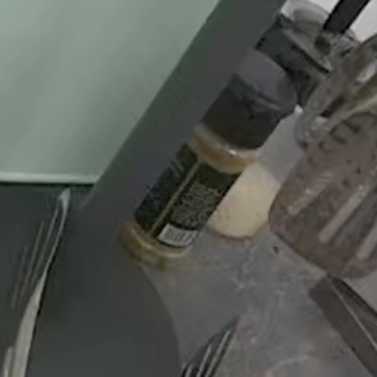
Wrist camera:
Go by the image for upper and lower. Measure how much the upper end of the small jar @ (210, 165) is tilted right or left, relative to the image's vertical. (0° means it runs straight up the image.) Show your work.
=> Ends: upper (281, 66); lower (140, 261)
Result: Right by 36°.
